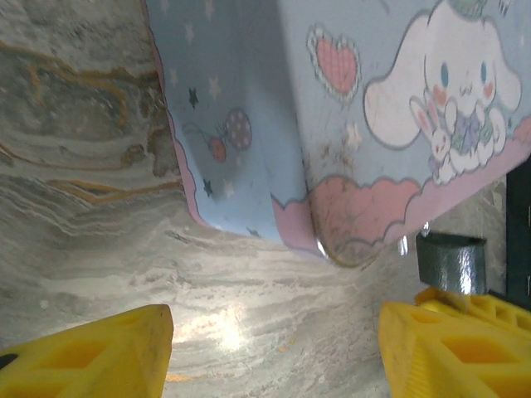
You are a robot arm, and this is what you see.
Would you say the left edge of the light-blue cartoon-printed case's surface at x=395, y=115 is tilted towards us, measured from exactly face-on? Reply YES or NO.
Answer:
YES
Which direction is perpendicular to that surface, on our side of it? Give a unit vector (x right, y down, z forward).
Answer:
x=0.59, y=0.03, z=-0.80
